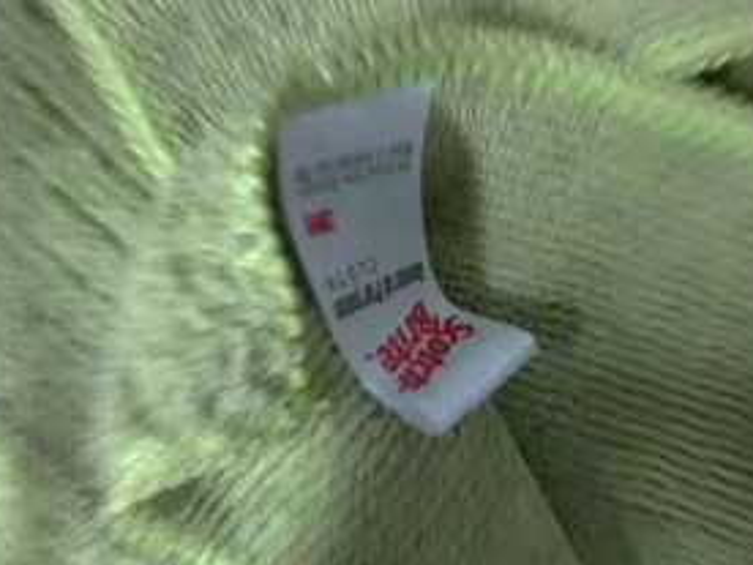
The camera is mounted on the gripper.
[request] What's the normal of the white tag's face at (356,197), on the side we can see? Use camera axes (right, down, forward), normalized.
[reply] [0.36, -0.09, -0.93]
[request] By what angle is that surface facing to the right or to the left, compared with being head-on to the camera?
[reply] 20 deg to the right
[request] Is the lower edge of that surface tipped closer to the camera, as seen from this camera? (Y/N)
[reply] Y
